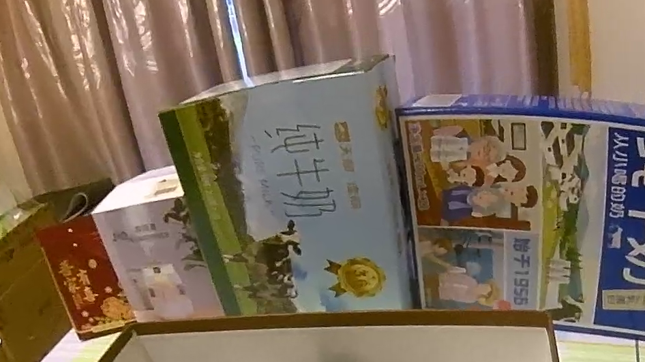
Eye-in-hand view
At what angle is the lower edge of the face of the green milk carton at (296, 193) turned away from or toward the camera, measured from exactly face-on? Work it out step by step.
Normal (right, down, forward): (-0.27, 0.36, -0.89)
Result: 24° away

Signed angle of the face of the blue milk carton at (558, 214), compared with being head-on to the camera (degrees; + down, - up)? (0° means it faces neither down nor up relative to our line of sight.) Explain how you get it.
Normal (right, down, forward): (-0.39, 0.33, -0.86)
Result: 21

